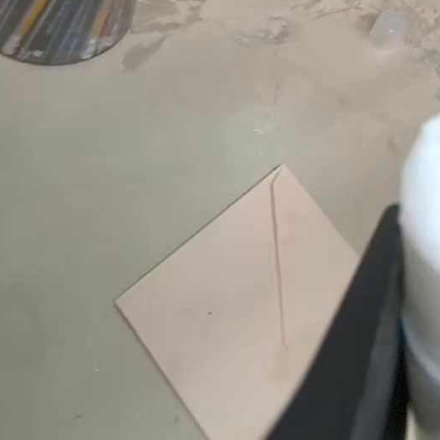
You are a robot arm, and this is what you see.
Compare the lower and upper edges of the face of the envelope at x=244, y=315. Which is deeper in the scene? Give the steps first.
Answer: Normal (right, down, forward): x=0.20, y=-0.41, z=-0.89
Result: upper
